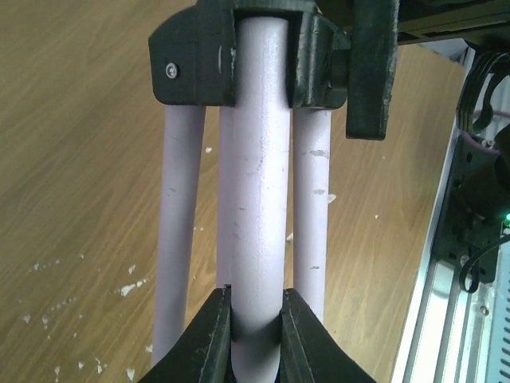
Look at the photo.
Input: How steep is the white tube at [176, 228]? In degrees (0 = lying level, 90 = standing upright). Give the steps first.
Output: Ends: lower [165, 364]; upper [188, 105]
Axis, upper to lower (right, down, forward): [-0.13, 0.98, 0.16]
Up: [0.15, -0.41, -0.90]
Result: 35 degrees
